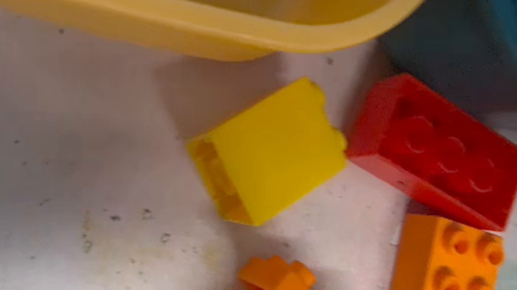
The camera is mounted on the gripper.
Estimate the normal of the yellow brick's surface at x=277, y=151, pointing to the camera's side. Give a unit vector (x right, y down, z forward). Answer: x=0.41, y=-0.09, z=-0.91
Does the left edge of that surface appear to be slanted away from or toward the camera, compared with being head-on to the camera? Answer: Toward the camera.
